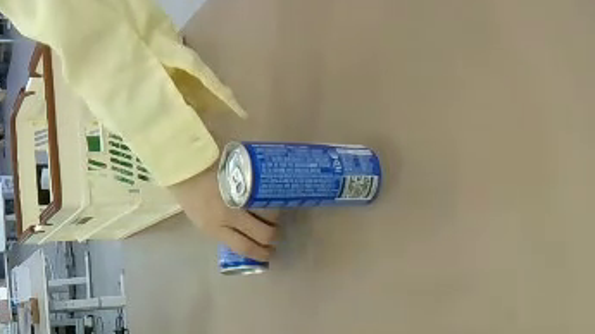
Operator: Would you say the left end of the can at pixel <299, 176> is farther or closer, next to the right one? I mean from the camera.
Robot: closer
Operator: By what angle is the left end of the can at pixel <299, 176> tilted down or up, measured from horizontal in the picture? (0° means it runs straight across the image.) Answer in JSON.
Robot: {"direction": "up", "degrees": 1}
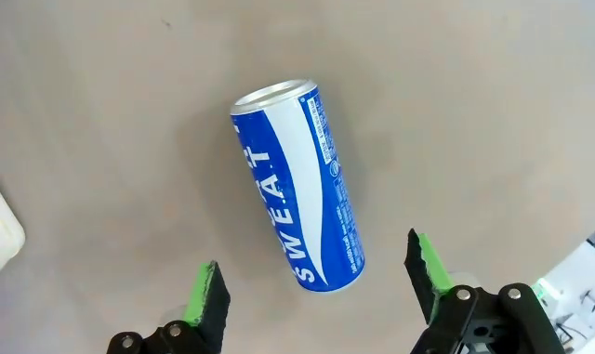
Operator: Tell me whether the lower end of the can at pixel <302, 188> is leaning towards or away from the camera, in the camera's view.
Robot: away
